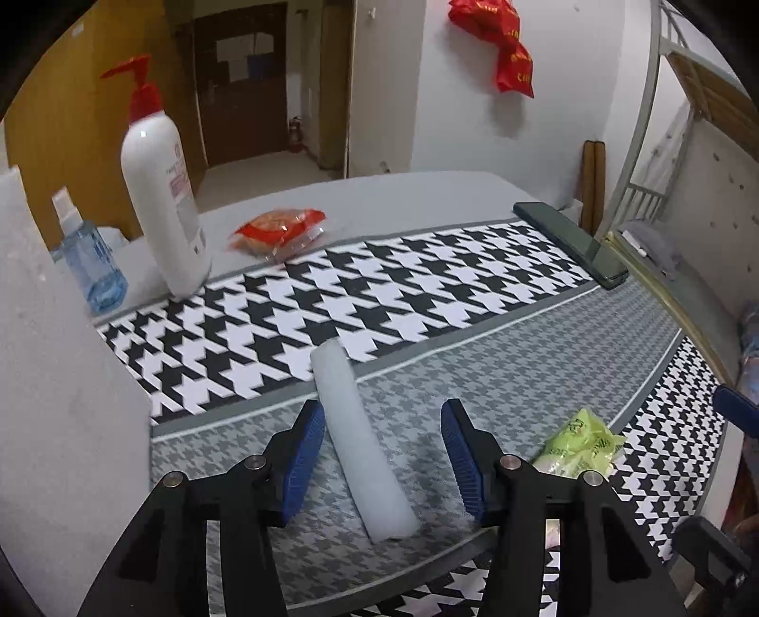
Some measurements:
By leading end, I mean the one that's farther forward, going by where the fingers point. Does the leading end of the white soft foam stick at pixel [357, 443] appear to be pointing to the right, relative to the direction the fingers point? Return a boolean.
false
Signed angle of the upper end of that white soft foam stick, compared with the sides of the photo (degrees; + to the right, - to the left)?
-21
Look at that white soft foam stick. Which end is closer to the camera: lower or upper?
lower
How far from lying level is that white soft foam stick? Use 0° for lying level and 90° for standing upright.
1°
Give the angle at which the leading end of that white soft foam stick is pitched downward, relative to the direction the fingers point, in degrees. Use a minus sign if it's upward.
-34
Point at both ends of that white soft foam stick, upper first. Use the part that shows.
[321, 342] and [397, 540]
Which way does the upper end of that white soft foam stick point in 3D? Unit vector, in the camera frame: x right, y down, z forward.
x=-0.36, y=-0.66, z=0.65
